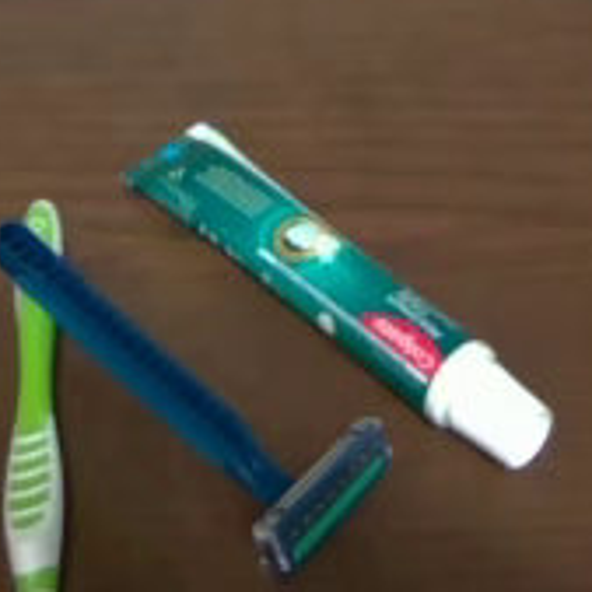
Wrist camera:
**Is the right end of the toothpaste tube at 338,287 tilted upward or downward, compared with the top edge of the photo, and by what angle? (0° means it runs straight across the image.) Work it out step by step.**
Ends: right 540,447; left 153,140
Result: 38° downward

